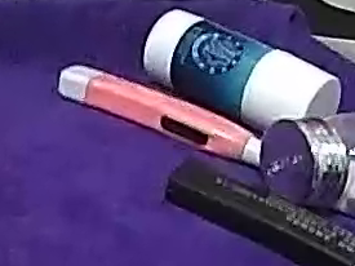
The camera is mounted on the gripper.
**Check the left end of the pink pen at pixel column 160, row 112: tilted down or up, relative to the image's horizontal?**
up

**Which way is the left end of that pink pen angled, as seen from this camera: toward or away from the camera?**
away

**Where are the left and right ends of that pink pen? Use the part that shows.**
column 59, row 76 and column 259, row 154

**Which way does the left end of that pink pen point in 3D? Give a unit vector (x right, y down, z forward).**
[-0.88, -0.36, 0.31]

